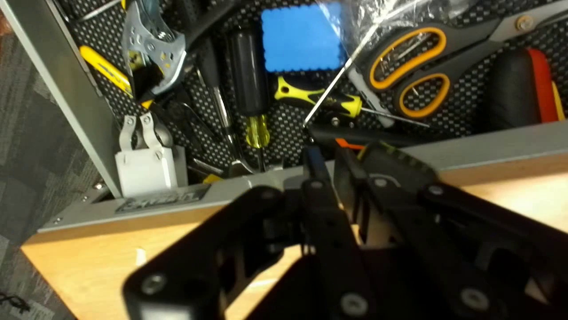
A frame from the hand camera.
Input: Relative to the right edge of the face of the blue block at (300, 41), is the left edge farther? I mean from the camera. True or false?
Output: True.
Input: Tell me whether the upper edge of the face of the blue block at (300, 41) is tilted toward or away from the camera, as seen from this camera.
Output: Toward.
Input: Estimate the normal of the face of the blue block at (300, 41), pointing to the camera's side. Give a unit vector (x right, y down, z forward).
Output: (-0.27, 0.49, -0.83)
